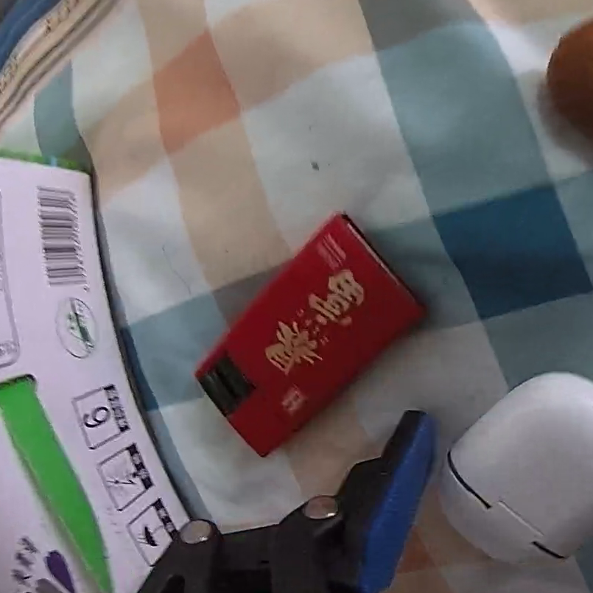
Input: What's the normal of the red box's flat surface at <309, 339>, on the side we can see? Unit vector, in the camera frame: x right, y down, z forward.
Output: [-0.42, 0.15, -0.90]
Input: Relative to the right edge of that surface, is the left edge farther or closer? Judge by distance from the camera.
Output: Farther
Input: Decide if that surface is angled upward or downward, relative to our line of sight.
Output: Down
